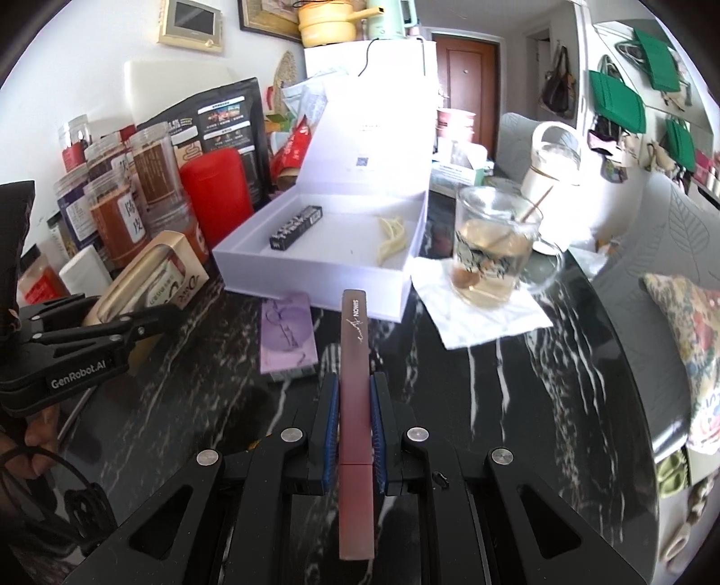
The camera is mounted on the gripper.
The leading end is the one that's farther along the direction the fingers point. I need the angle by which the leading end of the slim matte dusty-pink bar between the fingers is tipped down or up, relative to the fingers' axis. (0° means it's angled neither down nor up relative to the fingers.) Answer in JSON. {"direction": "up", "degrees": 29}
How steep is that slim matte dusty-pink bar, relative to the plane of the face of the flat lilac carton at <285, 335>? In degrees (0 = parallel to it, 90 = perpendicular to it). 1°
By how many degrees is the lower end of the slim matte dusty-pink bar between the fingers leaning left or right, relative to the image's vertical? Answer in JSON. {"direction": "right", "degrees": 1}
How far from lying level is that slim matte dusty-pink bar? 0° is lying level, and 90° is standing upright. 0°
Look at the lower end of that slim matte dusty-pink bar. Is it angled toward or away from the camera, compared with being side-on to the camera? toward
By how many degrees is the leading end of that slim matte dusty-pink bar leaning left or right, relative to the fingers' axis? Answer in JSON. {"direction": "none", "degrees": 0}
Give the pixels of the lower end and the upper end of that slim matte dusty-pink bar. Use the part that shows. <356, 560> and <354, 289>
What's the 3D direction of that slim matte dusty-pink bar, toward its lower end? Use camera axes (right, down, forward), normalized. [0.02, 0.65, -0.76]
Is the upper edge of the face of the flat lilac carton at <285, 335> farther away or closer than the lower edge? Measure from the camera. farther away
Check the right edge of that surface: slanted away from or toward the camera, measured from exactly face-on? toward
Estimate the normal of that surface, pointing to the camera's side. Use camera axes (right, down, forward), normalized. [-0.07, -0.75, -0.66]
